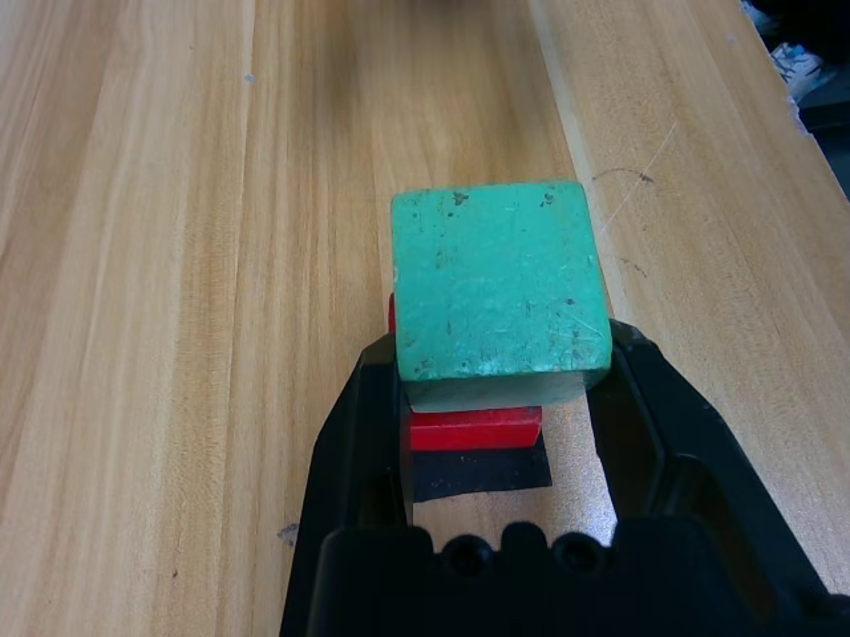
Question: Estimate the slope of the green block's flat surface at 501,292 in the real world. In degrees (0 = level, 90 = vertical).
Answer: 7 degrees

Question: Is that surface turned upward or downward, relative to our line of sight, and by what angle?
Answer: 21 degrees upward

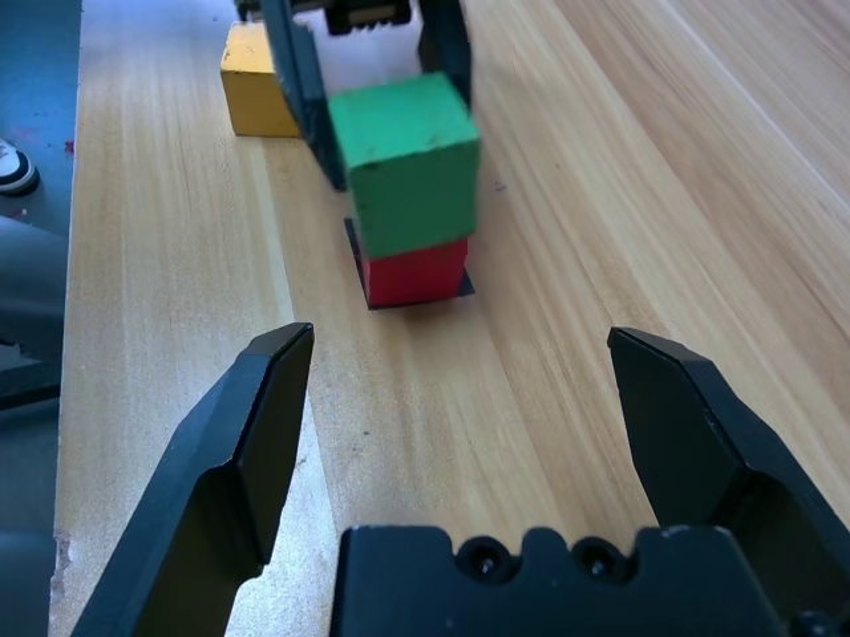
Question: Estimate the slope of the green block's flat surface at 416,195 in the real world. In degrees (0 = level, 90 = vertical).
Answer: 81 degrees

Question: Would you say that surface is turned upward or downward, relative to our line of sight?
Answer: downward

